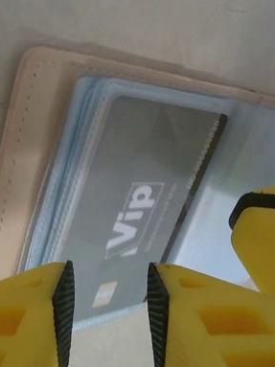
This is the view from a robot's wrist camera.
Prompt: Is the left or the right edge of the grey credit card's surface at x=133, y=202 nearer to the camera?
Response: left

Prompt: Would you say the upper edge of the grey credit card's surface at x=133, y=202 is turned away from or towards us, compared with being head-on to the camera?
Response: towards

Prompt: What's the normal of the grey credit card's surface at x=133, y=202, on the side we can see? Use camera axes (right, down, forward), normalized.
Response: x=0.60, y=0.49, z=-0.64

